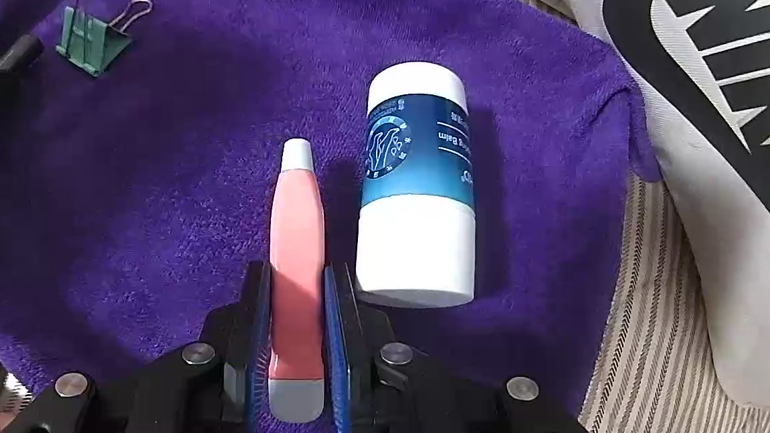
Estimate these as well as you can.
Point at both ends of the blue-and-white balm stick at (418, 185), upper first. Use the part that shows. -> (416, 62) and (412, 308)
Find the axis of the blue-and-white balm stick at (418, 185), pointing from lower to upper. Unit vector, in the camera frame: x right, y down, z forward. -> (0.05, -0.94, 0.32)
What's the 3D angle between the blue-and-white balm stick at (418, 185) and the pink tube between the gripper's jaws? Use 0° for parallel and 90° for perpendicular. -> 8°
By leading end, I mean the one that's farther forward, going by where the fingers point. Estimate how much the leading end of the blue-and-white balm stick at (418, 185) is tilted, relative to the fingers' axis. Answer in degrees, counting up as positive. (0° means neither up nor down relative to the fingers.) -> 51
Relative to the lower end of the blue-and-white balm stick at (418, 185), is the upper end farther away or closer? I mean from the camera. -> farther away
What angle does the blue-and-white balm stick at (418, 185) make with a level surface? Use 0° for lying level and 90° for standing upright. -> 1°
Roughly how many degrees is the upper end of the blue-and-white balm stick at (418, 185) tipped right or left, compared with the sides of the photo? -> right by 1°
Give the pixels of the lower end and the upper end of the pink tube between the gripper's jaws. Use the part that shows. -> (294, 422) and (298, 139)
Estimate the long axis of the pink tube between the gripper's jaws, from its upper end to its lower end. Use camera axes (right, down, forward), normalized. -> (0.05, 0.97, -0.23)
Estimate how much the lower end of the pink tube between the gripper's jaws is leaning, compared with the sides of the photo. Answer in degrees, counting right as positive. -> -1
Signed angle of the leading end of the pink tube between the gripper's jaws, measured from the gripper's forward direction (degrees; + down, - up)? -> -55
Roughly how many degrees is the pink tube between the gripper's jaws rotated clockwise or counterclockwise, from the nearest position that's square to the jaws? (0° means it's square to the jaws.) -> clockwise by 1°
